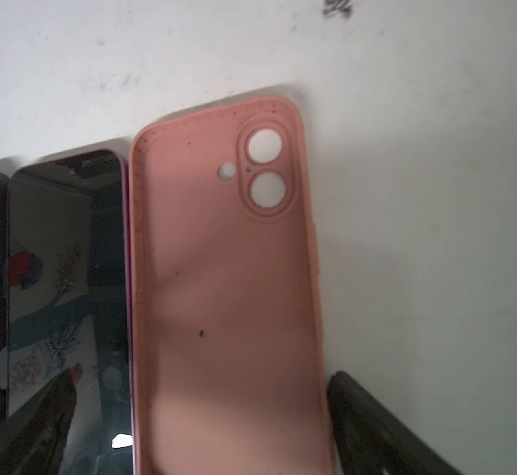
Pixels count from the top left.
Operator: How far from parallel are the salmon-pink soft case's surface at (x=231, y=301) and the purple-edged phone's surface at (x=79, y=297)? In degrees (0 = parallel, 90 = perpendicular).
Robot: 1°.
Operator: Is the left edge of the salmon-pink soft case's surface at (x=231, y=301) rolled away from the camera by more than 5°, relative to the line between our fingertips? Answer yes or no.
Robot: Yes.
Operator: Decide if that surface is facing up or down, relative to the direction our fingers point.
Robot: Up.
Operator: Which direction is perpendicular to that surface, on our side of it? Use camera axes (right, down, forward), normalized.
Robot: x=-0.07, y=-0.08, z=-0.99
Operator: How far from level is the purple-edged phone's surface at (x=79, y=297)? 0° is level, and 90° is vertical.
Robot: 1°.
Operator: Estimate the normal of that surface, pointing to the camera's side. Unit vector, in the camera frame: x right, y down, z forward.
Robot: x=-0.06, y=-0.08, z=-1.00
